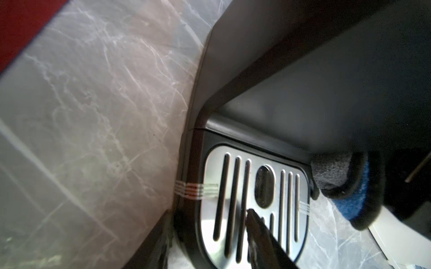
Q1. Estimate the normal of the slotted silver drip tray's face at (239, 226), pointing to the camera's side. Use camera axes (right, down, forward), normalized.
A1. [0.50, -0.15, -0.85]

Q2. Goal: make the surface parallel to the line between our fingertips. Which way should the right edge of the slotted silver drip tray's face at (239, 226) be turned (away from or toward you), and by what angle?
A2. turn it 29° toward me

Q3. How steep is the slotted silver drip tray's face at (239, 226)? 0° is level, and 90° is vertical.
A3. 0°

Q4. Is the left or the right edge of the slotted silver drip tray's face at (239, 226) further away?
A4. the right edge

